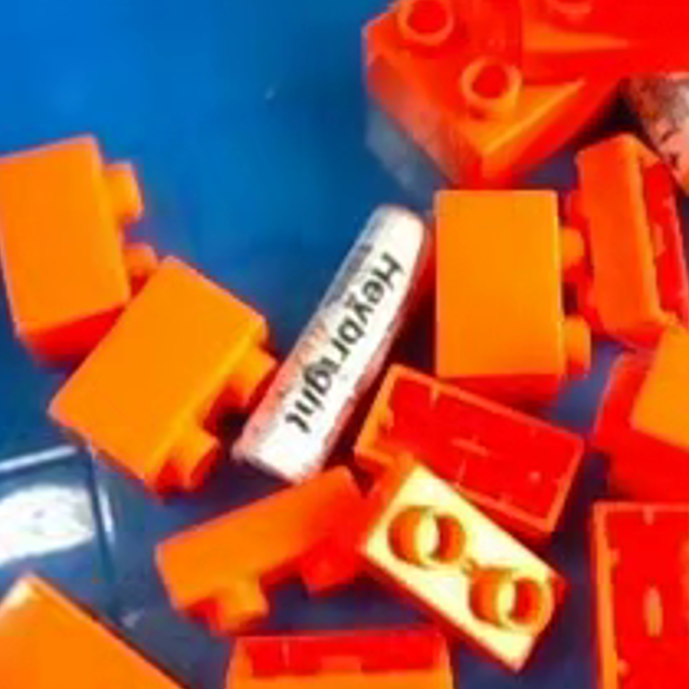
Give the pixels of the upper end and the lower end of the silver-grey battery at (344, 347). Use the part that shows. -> (419, 218) and (270, 476)
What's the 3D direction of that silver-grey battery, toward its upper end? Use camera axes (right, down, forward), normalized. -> [0.47, -0.82, 0.33]
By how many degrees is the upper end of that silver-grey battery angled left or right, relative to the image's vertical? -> right by 30 degrees
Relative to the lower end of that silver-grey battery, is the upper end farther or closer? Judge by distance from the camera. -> farther
